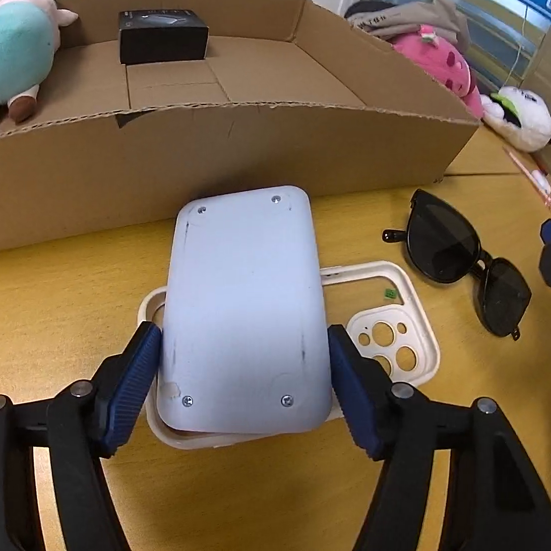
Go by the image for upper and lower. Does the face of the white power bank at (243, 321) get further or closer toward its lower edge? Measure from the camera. closer
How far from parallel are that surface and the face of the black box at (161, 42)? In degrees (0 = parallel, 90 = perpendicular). 88°
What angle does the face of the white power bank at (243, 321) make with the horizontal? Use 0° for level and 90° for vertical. 16°
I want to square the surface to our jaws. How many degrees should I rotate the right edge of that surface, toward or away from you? turn it away from me by 7°
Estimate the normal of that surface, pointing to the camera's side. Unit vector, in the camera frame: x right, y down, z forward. x=0.00, y=-0.42, z=-0.91
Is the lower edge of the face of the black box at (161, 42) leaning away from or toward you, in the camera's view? away from me
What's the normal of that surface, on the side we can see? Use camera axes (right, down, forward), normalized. x=0.39, y=0.82, z=-0.42
